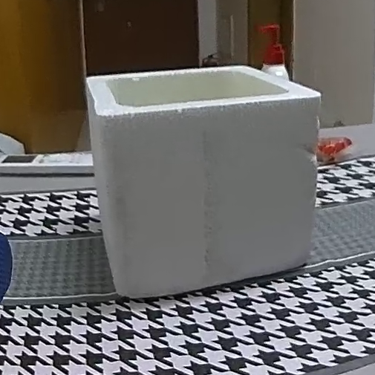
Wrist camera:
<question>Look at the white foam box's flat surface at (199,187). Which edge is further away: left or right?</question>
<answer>Right</answer>
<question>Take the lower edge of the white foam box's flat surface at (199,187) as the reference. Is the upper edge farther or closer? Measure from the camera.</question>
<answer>Closer</answer>
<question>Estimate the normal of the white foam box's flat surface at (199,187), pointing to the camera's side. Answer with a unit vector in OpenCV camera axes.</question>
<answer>[0.27, 0.38, -0.89]</answer>
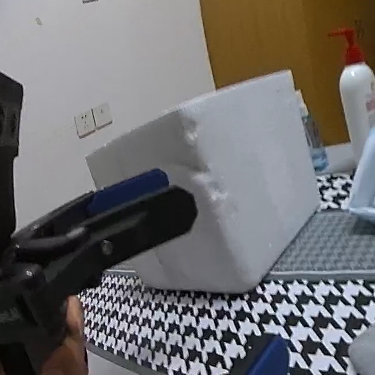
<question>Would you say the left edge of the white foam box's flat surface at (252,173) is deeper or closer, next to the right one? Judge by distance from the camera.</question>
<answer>Closer</answer>
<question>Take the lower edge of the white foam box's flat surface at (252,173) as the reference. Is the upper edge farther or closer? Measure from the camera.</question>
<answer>Farther</answer>
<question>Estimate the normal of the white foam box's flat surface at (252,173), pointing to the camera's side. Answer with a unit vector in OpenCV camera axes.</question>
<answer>[0.65, -0.11, -0.76]</answer>
